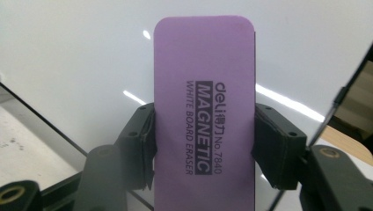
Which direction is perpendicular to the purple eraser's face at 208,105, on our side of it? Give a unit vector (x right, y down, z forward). x=-0.03, y=0.10, z=-1.00
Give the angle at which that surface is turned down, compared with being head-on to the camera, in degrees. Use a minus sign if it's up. 6
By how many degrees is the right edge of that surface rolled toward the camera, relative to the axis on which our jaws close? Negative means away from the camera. 2
